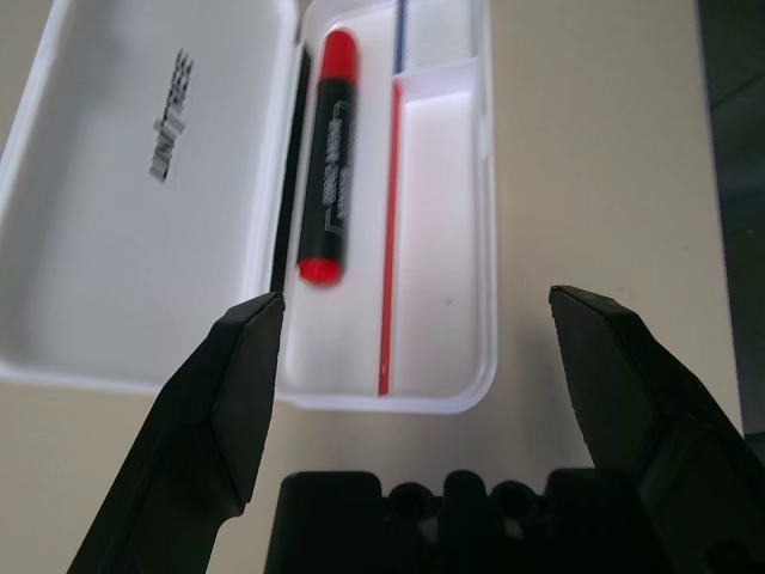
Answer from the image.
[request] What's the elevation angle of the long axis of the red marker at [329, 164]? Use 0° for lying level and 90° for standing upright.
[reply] 1 degree
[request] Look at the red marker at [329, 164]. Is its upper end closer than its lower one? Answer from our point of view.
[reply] Nope
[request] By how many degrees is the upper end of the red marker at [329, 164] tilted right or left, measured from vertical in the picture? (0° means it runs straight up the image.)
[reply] Right by 6 degrees
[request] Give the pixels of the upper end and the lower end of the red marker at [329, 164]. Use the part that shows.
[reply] [343, 30] and [317, 284]
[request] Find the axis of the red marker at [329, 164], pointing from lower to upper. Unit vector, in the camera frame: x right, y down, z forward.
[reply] [0.05, -0.94, 0.33]
